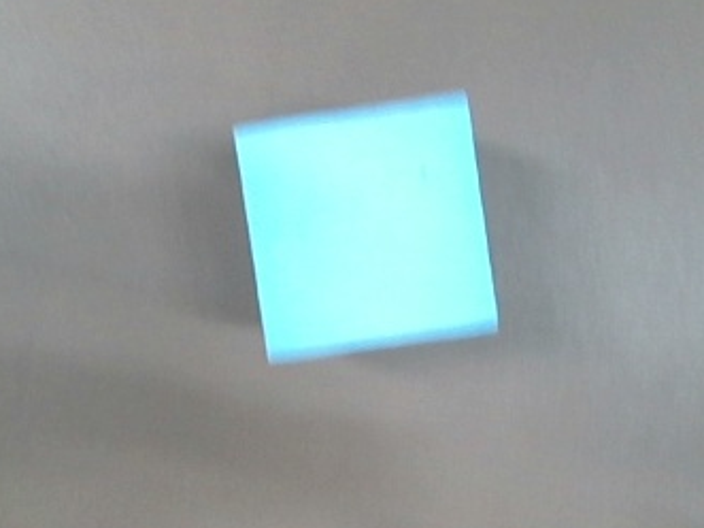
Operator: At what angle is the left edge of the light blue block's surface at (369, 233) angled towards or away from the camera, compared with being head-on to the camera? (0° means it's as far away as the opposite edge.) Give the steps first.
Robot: Normal (right, down, forward): (-0.03, 0.03, -1.00)
Result: 1° away.
